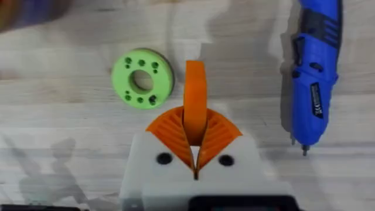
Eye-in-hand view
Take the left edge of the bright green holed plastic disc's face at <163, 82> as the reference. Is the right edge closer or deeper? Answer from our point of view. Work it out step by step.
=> Normal (right, down, forward): x=-0.12, y=0.42, z=-0.90
Result: closer
